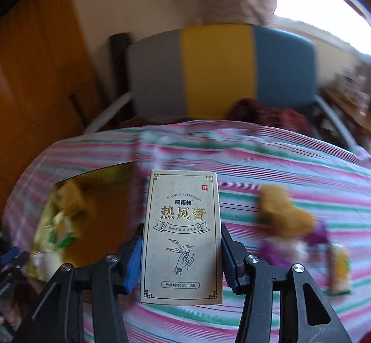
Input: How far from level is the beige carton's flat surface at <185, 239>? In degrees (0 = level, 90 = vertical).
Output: 13 degrees
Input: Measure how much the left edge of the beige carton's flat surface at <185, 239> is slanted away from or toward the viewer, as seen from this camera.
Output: 2 degrees toward the viewer
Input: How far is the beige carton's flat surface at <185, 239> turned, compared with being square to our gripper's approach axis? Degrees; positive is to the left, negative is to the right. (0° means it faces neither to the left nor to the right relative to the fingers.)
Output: 0
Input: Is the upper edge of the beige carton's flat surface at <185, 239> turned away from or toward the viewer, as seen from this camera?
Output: Away from the viewer
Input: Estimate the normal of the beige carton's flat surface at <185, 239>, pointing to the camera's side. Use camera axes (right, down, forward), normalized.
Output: [0.03, -0.57, -0.82]
